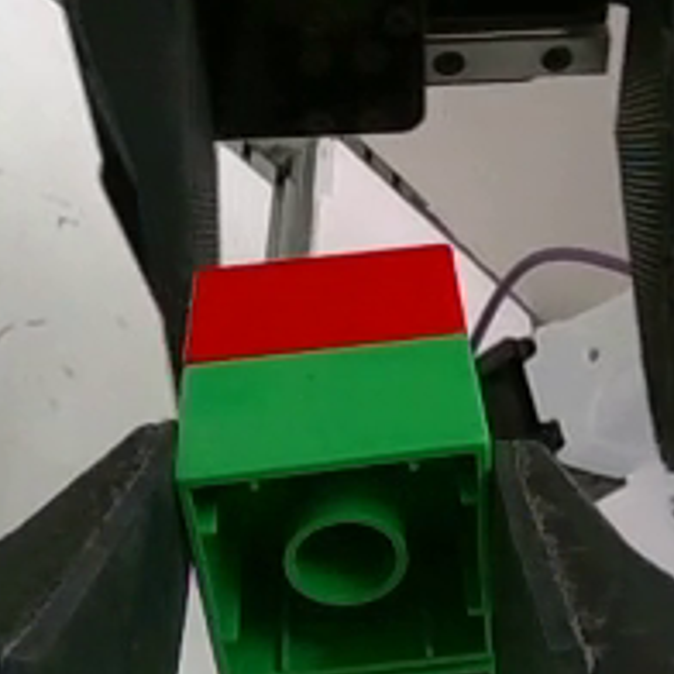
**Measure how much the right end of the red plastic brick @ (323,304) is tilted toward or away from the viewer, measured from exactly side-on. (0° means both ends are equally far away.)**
Toward by 2°

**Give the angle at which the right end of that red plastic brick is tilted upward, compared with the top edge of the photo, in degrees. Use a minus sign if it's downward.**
6

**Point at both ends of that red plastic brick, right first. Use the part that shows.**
(462,290) and (182,318)

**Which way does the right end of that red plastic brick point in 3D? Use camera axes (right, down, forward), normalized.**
x=0.99, y=-0.10, z=-0.02

